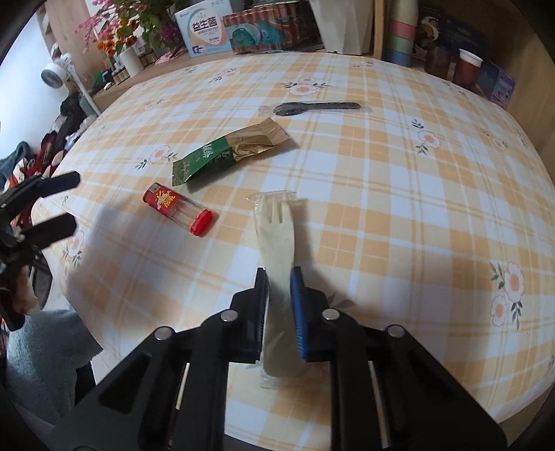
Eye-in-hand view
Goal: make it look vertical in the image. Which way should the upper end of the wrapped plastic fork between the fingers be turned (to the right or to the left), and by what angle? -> Turn it right by 2 degrees.
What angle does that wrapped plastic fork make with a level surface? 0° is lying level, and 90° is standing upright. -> 3 degrees.
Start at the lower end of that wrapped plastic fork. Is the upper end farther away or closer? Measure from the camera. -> Farther away.
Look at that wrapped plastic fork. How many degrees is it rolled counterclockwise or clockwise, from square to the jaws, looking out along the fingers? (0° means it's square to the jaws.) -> CCW by 2 degrees.
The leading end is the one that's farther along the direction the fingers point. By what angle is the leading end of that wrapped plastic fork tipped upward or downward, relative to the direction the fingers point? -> Up by 48 degrees.
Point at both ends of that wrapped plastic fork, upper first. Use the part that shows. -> (275, 191) and (280, 377)
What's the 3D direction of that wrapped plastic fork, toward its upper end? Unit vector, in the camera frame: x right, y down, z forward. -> x=-0.03, y=-0.90, z=0.44
